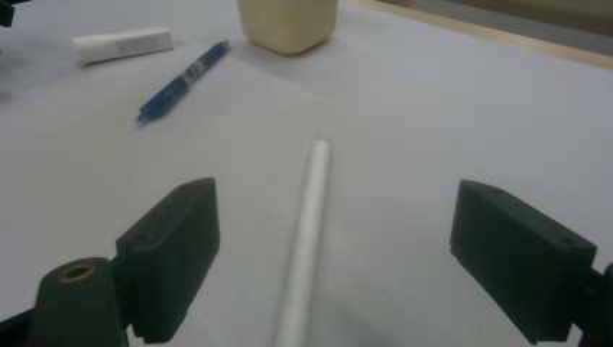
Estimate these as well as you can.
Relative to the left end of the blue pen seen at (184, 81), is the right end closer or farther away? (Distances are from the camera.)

Farther away.

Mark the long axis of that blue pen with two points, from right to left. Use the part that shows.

(227, 41) and (139, 123)

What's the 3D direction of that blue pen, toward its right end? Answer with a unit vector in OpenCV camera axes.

(0.27, -0.69, 0.67)

